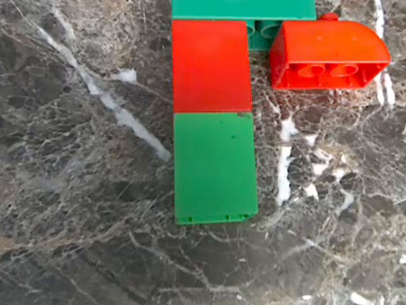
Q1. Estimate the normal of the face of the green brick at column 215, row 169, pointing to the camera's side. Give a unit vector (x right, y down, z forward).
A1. [0.05, -0.23, -0.97]

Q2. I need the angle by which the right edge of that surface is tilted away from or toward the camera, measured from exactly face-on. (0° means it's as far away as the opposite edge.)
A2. 4° away from the camera

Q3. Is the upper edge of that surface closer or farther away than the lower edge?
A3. farther away

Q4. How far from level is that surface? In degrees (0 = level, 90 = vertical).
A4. 1°

